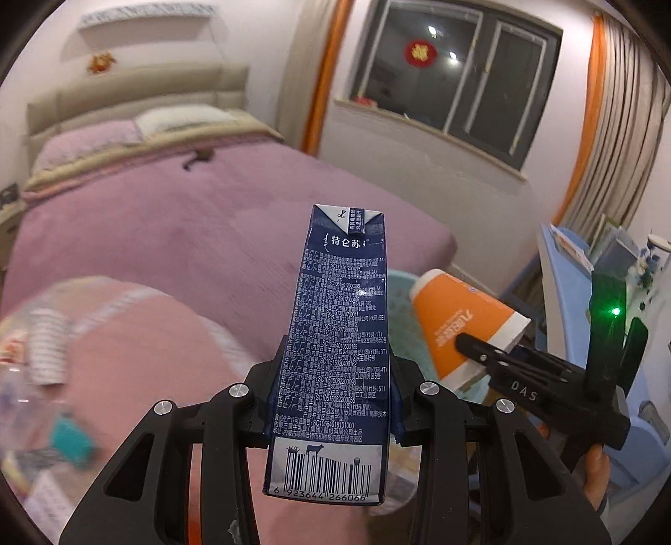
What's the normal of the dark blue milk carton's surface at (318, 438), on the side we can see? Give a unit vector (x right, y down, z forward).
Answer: [0.03, -0.67, -0.74]
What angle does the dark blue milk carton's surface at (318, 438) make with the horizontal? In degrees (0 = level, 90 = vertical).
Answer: 14°
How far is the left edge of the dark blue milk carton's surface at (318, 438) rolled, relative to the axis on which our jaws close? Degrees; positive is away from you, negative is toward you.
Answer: -1
